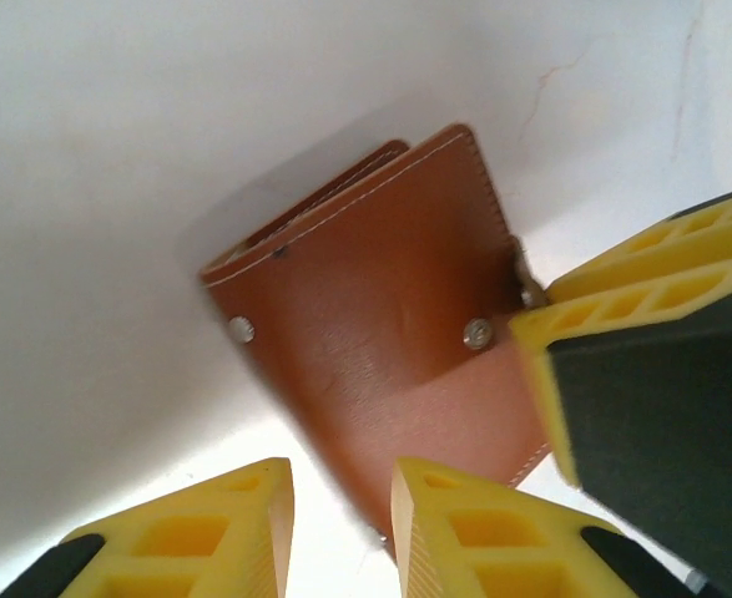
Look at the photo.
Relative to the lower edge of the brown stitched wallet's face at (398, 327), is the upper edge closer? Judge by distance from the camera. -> Yes.
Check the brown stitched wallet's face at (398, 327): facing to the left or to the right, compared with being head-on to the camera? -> To the right.
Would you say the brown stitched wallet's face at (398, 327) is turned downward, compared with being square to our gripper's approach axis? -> No.
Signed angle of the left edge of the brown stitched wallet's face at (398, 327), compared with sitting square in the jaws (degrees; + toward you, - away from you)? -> 22
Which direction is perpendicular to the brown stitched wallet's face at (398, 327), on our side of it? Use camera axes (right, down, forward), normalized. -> [0.42, 0.13, -0.90]
